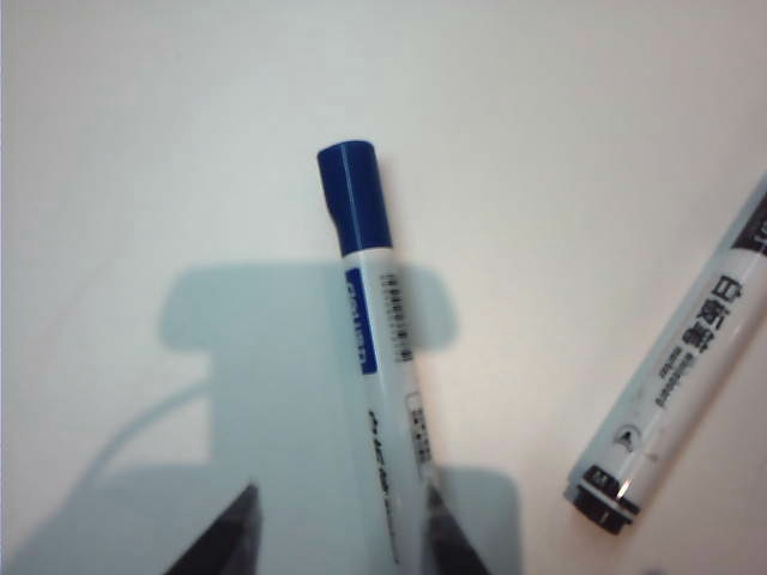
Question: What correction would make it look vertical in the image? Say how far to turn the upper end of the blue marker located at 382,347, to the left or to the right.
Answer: turn it 10° to the right

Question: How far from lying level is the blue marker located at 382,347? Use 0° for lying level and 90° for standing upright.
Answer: 2°

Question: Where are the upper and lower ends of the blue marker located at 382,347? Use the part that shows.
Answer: 346,141 and 423,573

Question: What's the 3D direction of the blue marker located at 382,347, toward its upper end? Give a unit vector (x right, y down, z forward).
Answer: (-0.18, -0.98, 0.09)

